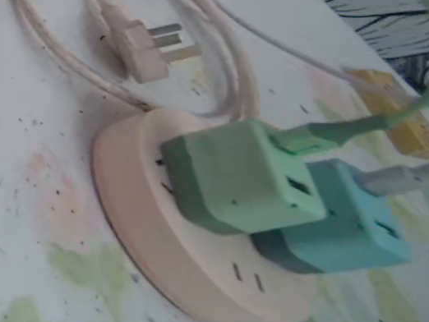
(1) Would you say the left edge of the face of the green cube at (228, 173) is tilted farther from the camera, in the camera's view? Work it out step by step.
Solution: Normal (right, down, forward): (-0.56, -0.26, -0.79)
Result: Yes
